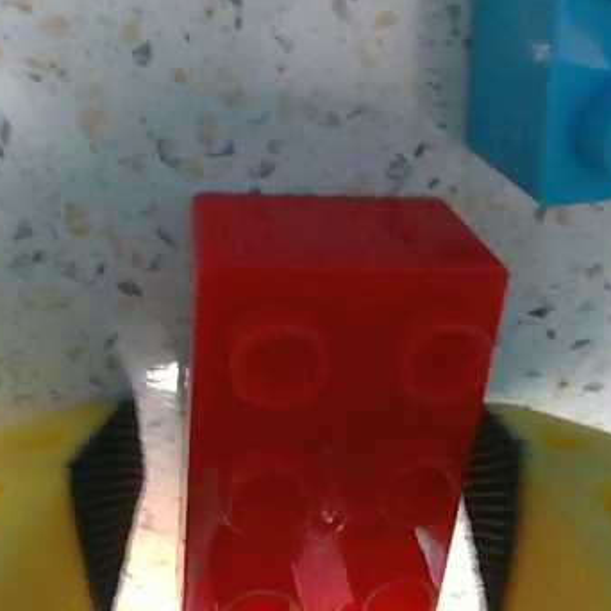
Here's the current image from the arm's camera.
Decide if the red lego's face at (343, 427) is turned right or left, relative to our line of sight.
right
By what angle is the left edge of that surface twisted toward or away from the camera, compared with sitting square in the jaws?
toward the camera by 8°
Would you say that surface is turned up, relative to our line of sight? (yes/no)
no
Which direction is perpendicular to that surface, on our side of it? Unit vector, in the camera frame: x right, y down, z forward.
[0.14, 0.51, -0.85]
